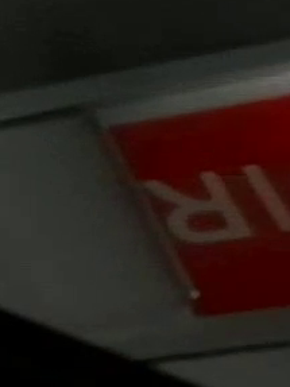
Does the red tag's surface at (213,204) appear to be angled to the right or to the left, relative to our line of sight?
To the right.
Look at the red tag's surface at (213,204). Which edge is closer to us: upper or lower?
The lower edge.
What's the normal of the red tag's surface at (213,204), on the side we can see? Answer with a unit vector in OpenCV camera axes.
(0.20, -0.53, -0.82)
